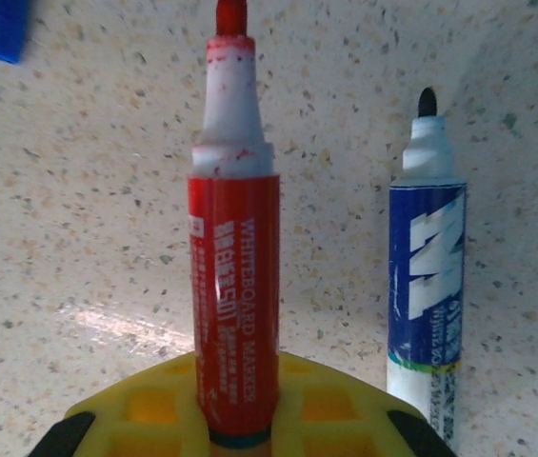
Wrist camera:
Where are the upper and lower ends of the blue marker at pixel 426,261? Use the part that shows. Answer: 427,88 and 423,444
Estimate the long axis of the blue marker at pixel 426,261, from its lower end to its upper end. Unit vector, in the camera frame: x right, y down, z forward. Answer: (-0.04, -0.99, -0.11)
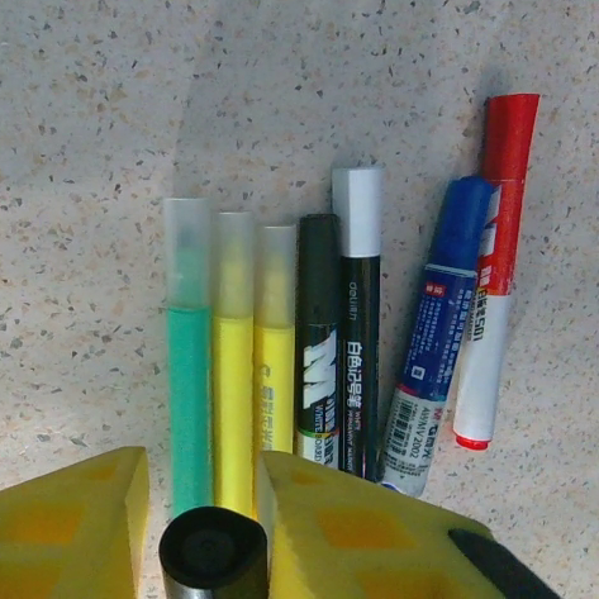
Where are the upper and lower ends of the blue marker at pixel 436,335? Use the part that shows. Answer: 474,176 and 397,490
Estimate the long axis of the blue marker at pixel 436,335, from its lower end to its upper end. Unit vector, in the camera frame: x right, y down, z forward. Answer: (0.20, -0.97, -0.11)
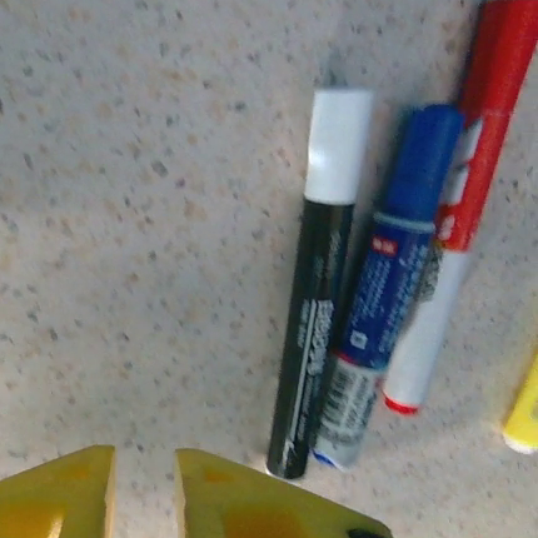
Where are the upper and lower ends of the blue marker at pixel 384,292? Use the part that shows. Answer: 440,104 and 331,464
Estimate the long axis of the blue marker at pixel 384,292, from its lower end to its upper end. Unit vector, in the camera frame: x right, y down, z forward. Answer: (0.20, -0.95, -0.22)
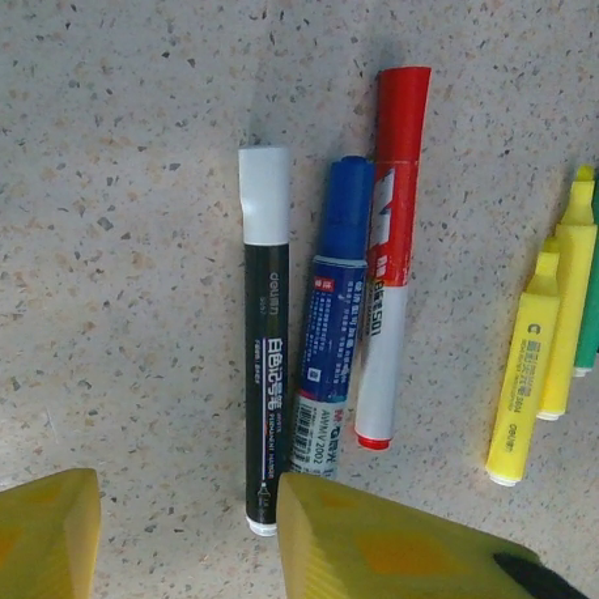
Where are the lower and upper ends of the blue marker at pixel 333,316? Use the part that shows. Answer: 314,475 and 352,156
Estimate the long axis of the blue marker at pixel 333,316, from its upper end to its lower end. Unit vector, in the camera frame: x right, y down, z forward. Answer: (-0.10, 0.99, 0.13)
